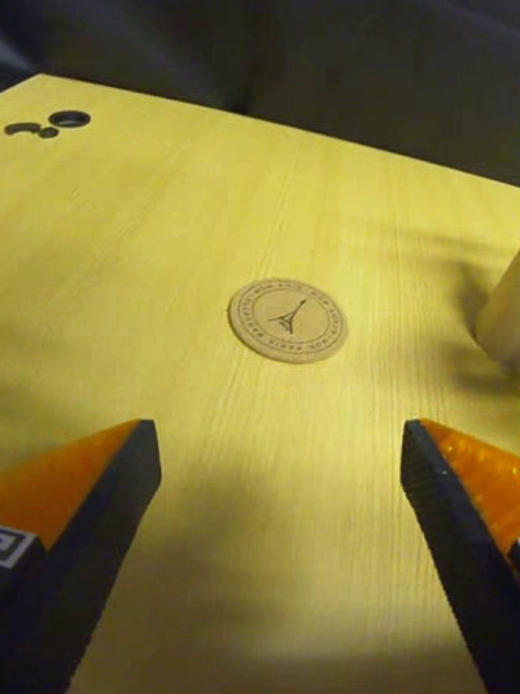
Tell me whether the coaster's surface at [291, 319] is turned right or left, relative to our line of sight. Right
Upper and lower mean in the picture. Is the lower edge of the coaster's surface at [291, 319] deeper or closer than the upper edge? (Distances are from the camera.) Closer
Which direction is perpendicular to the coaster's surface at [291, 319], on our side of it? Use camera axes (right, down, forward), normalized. (0.19, -0.57, -0.80)
